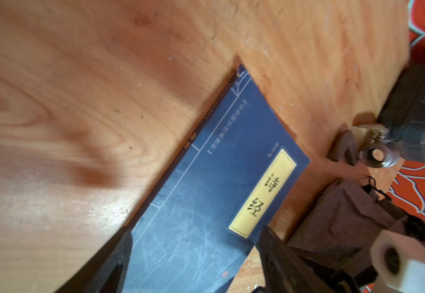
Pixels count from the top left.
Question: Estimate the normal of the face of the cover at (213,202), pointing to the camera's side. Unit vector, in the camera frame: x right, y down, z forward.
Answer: [0.50, 0.27, -0.82]

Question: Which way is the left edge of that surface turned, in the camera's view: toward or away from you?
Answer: toward

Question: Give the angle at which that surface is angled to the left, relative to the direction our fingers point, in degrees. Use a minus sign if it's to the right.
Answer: -23

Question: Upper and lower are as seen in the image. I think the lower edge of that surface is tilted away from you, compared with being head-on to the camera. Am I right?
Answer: yes

